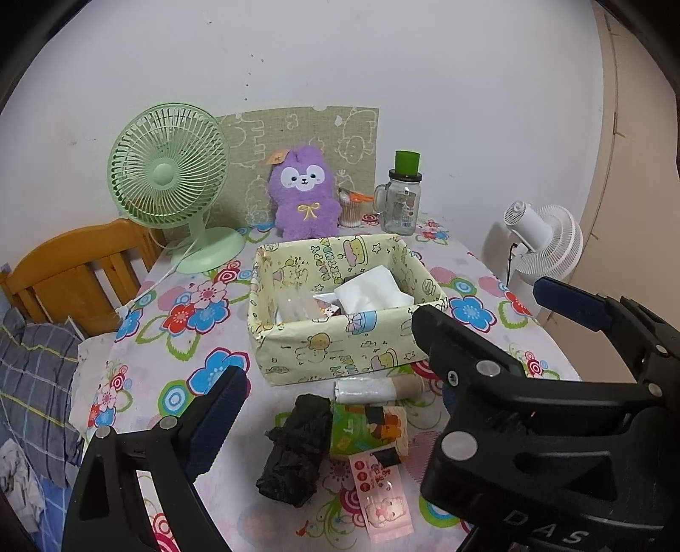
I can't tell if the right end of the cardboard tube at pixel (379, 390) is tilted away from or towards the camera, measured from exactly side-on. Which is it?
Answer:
Away.
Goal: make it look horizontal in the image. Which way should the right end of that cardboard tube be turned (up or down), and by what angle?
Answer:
Turn it down by 5 deg.
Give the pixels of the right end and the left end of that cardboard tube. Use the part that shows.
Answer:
(425, 384) and (334, 393)
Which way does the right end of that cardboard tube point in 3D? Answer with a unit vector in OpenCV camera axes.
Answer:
(0.99, -0.01, 0.10)
